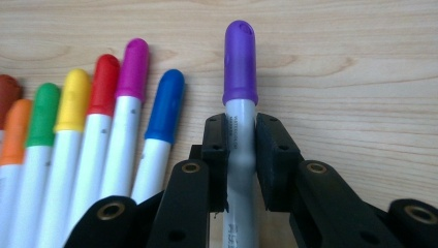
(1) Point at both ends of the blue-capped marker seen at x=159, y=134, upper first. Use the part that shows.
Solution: x=175, y=69 and x=143, y=203
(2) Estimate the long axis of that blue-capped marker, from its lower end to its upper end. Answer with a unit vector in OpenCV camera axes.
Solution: [0.16, -0.95, 0.28]
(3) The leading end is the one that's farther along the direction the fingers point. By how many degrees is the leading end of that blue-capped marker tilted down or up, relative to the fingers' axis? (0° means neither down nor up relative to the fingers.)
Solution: Up by 56°
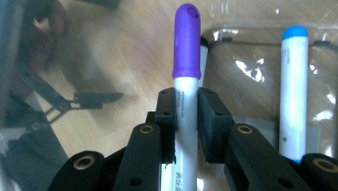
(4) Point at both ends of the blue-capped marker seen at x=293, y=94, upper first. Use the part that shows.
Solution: x=294, y=26 and x=293, y=161
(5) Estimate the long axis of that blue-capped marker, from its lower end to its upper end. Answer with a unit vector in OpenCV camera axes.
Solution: [0.06, -1.00, 0.07]
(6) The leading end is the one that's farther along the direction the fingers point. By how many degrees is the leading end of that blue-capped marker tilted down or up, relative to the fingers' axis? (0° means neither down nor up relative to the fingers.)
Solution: Up by 68°
